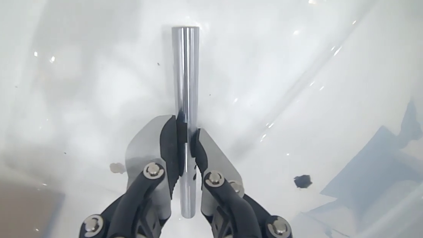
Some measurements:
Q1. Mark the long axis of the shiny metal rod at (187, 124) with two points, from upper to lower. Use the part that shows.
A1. (187, 26) and (187, 217)

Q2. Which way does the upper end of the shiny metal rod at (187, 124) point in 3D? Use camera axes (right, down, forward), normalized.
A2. (0.05, -0.93, -0.36)

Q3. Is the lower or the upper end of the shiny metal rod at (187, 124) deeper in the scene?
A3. Lower

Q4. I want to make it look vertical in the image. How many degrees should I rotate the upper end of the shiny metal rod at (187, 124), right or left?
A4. 0°

